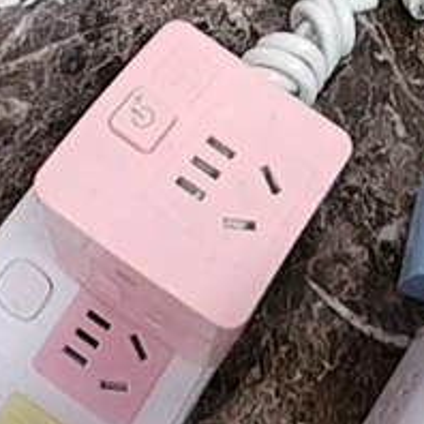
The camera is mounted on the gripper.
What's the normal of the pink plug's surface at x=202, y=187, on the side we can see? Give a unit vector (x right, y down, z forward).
(0.11, -0.33, -0.94)

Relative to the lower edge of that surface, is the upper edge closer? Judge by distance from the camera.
no

